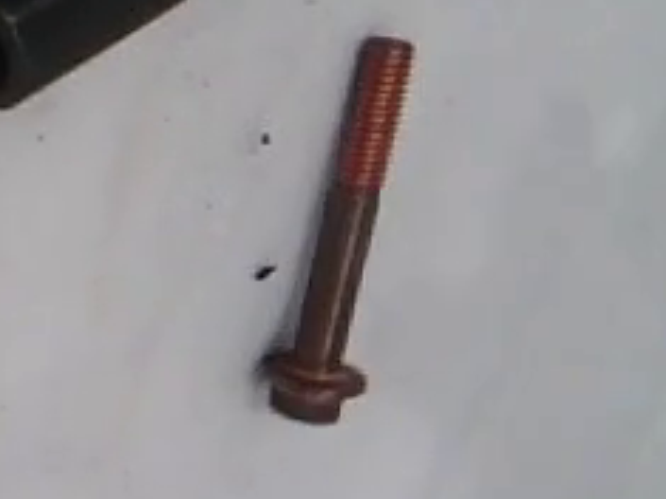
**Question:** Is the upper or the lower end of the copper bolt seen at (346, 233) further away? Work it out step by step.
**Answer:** Ends: upper (393, 39); lower (301, 421)
Axis, lower to upper (right, down, forward): (0.21, -0.95, -0.23)
Result: the lower end

